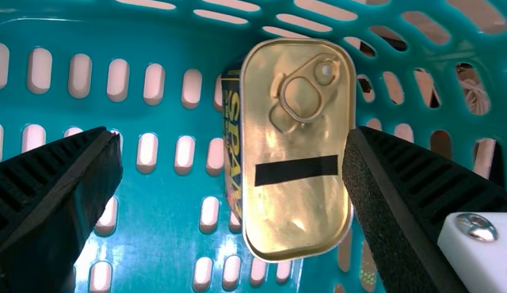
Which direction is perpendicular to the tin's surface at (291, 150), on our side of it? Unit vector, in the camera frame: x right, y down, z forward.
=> (0.28, 0.21, -0.94)
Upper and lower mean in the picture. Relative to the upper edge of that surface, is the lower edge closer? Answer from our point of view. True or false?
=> false
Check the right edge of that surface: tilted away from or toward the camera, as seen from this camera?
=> away
